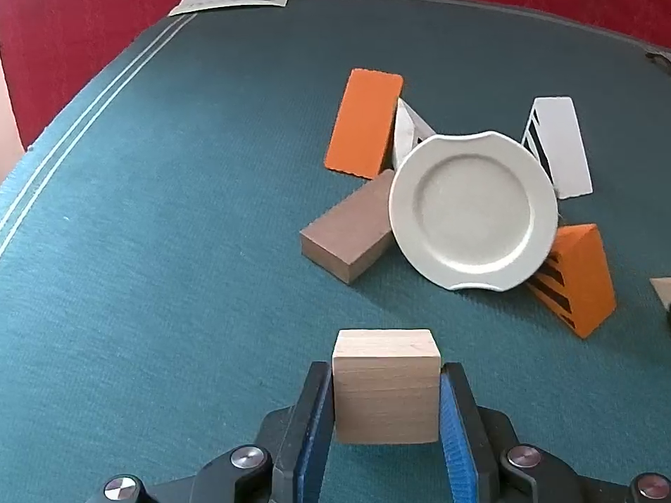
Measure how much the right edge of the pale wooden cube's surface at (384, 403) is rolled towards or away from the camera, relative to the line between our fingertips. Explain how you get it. Normal (right, down, forward): (-0.06, 0.15, -0.99)
Line between the fingertips: (0.99, 0.01, -0.12)
Result: Away from the camera by 3°.
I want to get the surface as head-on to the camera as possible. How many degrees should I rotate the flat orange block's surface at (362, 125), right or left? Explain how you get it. Normal (right, down, forward): (-0.29, -0.01, -0.96)
Result: Turn it right by 14°.
